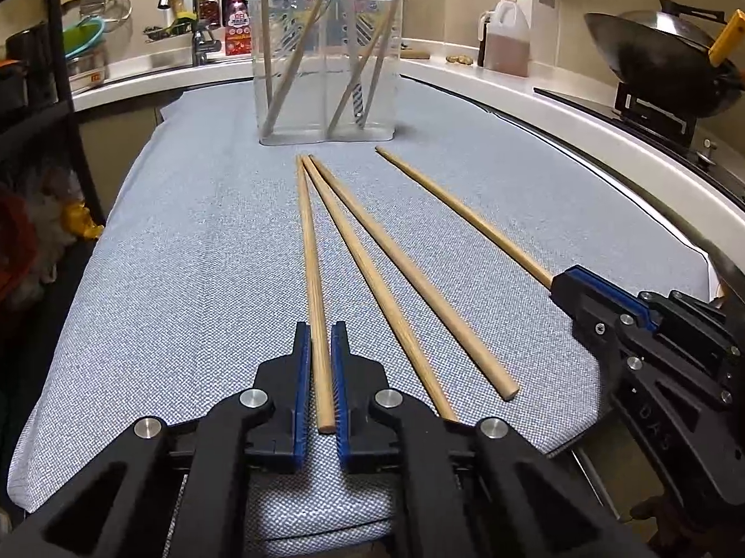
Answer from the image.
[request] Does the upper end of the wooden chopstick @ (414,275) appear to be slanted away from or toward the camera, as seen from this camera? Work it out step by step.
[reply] Ends: upper (308,157); lower (513,397)
Axis, lower to upper (right, down, forward): (-0.44, -0.61, 0.66)
Result: Away.
